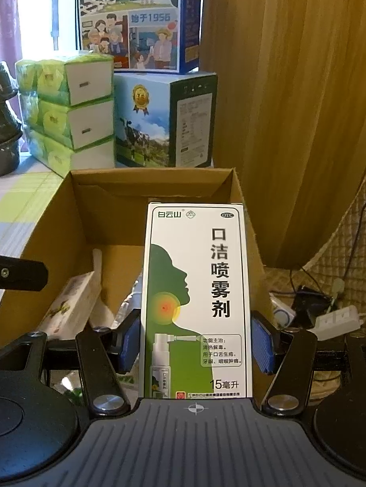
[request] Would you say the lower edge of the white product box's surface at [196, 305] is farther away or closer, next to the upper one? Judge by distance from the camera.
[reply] Closer.
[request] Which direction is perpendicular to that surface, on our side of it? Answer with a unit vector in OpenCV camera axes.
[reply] (-0.01, -0.41, -0.91)
